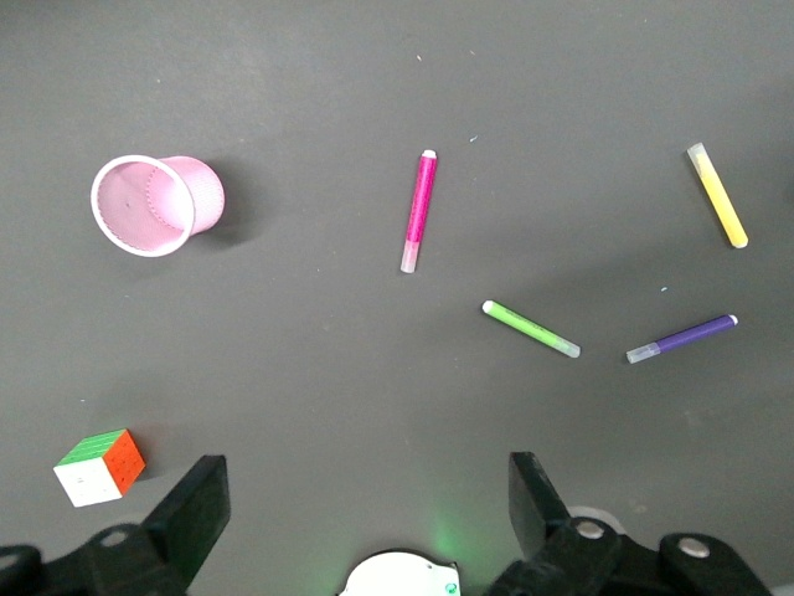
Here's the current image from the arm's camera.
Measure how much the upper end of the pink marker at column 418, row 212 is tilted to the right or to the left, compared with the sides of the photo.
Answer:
11° right
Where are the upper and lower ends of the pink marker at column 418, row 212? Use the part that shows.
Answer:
column 430, row 150 and column 407, row 273
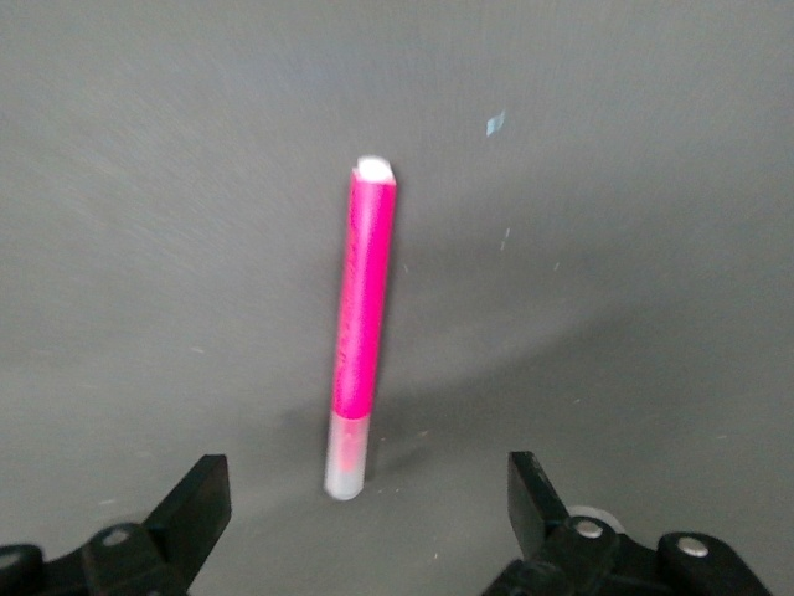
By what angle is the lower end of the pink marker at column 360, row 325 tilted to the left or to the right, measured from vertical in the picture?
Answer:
5° left
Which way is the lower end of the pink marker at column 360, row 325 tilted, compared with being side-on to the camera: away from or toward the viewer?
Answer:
away
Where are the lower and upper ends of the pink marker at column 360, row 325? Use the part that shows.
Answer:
column 344, row 500 and column 376, row 157
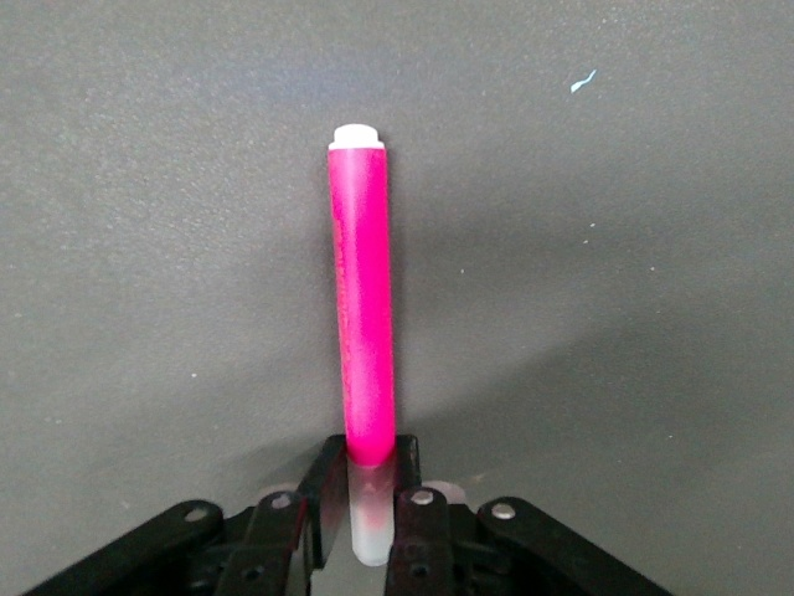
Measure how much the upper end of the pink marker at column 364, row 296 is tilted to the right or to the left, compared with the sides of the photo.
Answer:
2° left
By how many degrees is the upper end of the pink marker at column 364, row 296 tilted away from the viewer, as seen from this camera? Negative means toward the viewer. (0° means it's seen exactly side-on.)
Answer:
-15
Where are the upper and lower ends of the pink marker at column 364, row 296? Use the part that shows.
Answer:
column 358, row 124 and column 370, row 465
